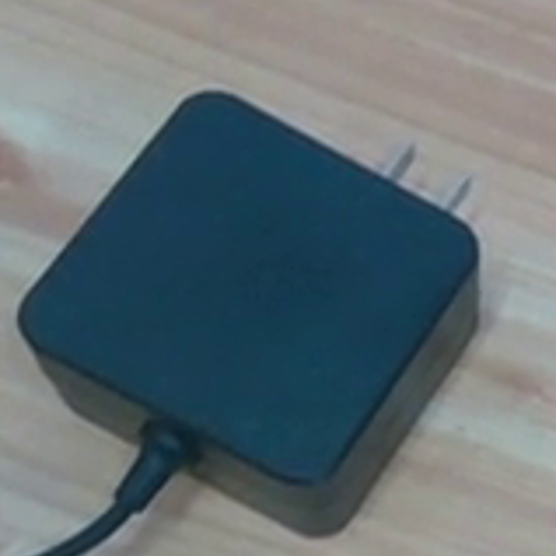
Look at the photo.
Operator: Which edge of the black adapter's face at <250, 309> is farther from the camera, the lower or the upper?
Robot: upper
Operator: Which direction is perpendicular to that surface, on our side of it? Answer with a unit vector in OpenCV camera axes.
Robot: (-0.10, -0.47, -0.88)
